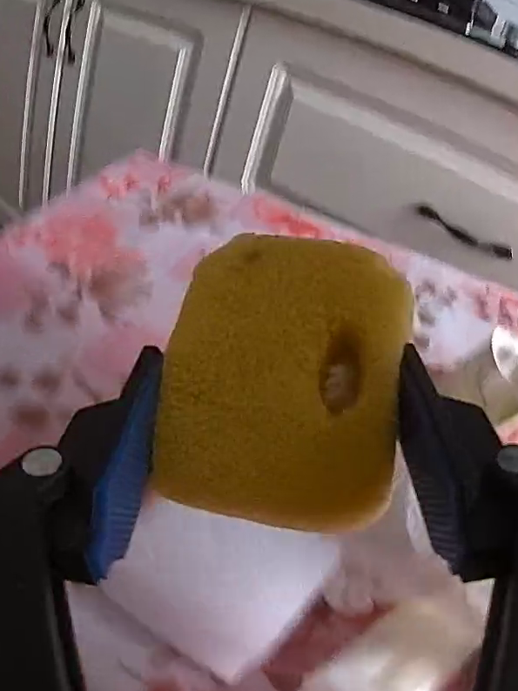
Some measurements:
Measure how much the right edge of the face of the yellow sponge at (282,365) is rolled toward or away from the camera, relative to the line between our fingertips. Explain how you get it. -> Normal (right, down, forward): x=-0.06, y=-0.41, z=-0.91
Line between the fingertips: x=1.00, y=0.01, z=-0.02
Result: 3 degrees toward.
